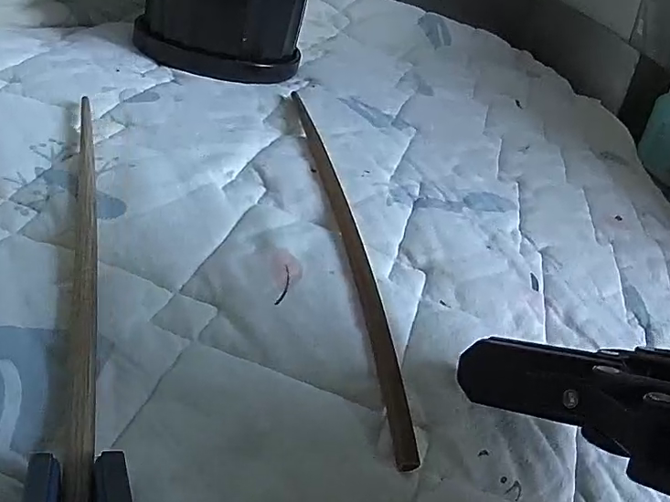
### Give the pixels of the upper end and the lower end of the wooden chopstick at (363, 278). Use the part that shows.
(293, 92) and (410, 470)

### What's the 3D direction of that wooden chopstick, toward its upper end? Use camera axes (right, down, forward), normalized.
[-0.19, -0.63, 0.75]

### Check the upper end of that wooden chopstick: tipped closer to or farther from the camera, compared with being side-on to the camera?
farther

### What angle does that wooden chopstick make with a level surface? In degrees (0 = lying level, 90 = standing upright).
0°

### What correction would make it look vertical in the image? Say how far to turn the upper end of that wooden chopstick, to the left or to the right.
turn it 17° right

